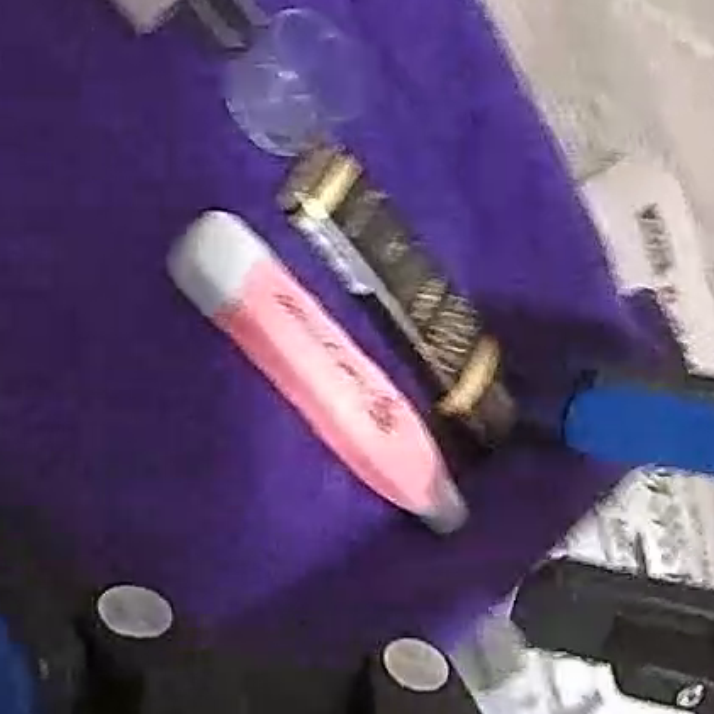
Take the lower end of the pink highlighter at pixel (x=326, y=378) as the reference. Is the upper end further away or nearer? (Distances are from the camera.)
Nearer.
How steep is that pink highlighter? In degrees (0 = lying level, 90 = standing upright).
2 degrees.
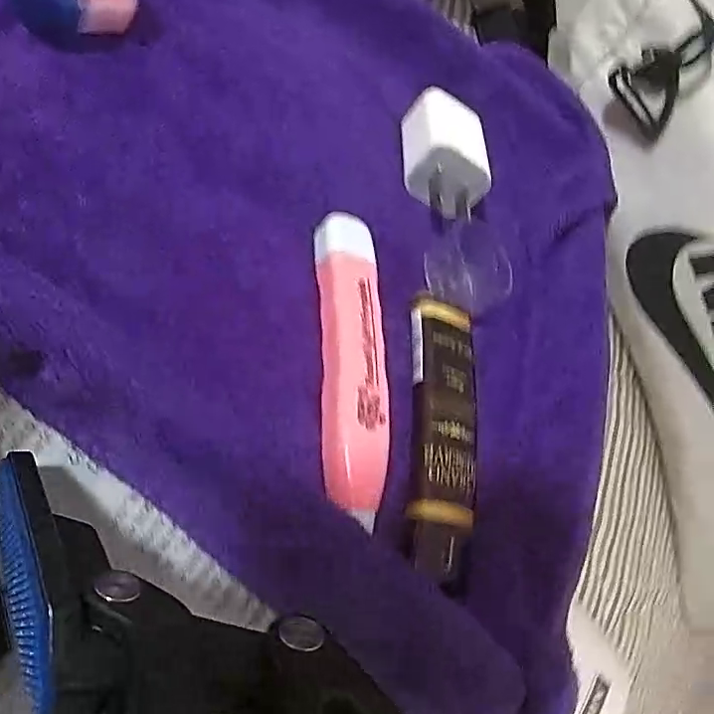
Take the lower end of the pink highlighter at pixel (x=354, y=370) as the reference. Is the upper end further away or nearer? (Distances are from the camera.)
Further away.
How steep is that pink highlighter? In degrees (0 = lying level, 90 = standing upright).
0 degrees.
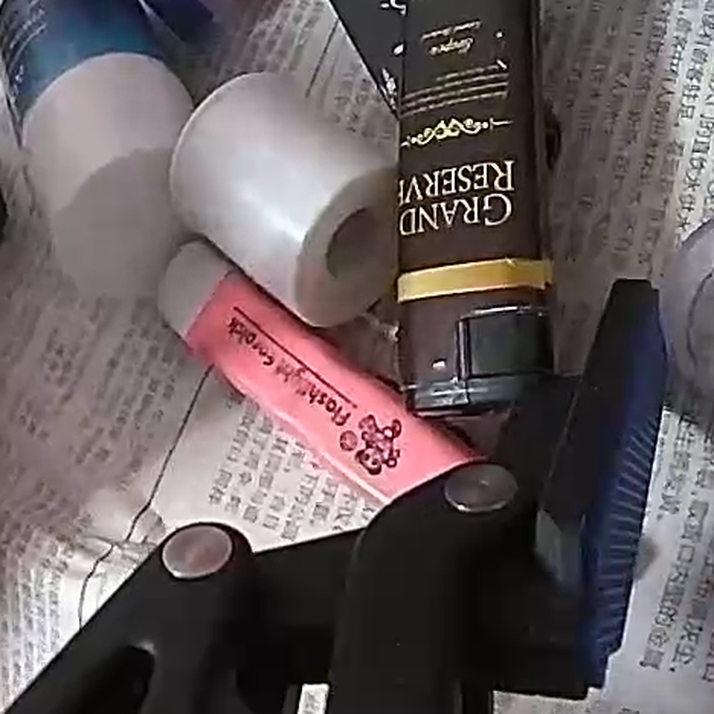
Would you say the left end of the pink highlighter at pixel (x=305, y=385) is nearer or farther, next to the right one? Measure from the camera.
Farther.
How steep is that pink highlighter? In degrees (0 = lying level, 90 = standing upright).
0 degrees.
